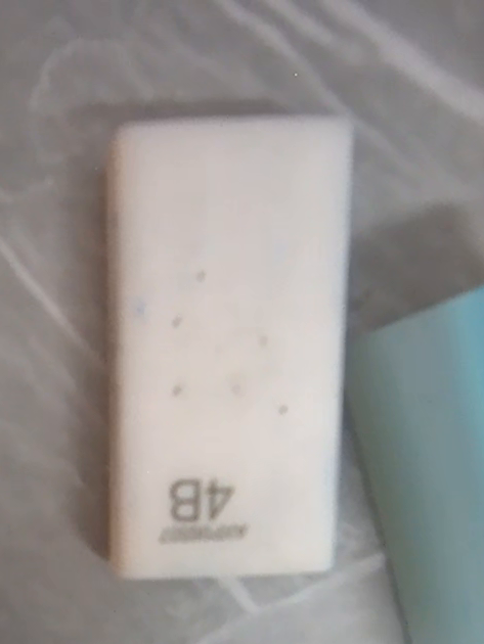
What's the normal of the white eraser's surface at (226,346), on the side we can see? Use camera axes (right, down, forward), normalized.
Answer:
[0.29, -0.16, -0.94]
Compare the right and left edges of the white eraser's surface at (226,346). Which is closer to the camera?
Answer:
The left edge
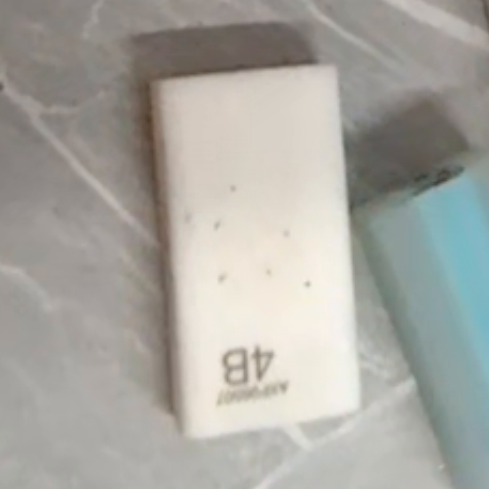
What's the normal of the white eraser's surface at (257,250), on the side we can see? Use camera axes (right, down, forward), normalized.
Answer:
[0.22, 0.12, -0.97]
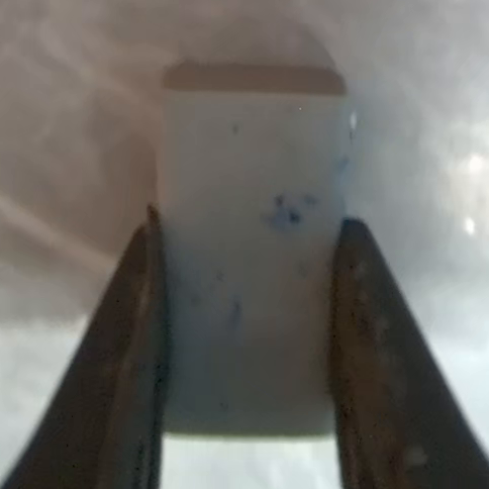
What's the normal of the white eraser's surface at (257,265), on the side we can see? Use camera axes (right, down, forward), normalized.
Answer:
[-0.05, 0.45, -0.89]
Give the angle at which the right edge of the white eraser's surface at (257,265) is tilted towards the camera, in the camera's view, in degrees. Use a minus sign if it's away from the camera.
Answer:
2
